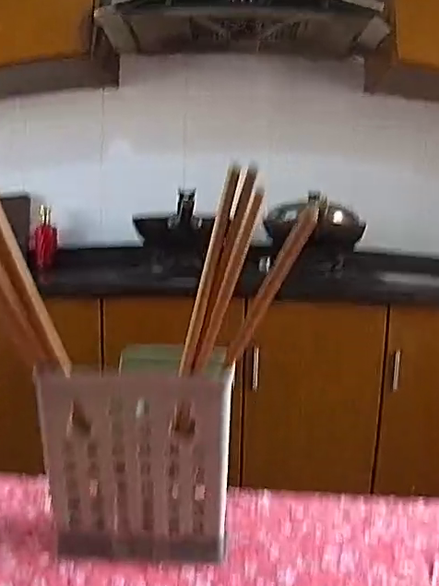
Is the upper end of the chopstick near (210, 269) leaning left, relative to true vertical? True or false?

false

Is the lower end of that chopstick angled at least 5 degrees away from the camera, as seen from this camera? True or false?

true

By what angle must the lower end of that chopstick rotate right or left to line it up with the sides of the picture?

turn it right by 14 degrees

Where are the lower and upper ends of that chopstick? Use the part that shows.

(184, 375) and (237, 164)

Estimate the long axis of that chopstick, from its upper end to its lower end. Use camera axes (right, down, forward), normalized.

(-0.24, 0.94, 0.25)

